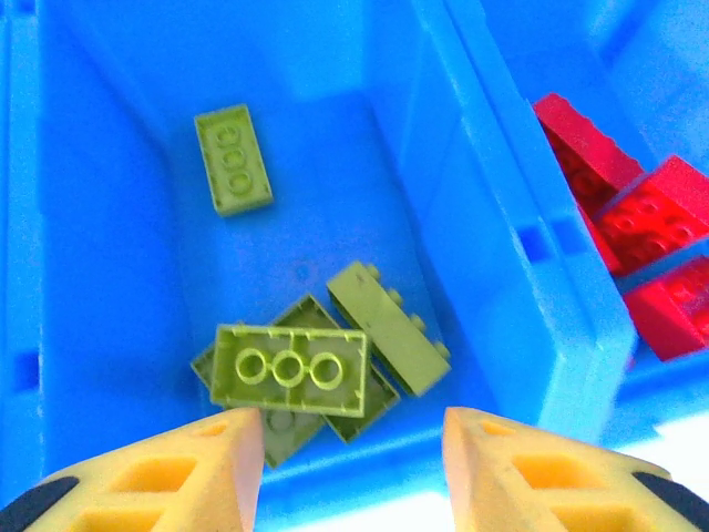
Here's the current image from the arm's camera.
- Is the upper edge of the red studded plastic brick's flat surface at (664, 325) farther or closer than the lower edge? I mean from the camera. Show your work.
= Normal (right, down, forward): [-0.79, 0.26, -0.56]
Result: Closer
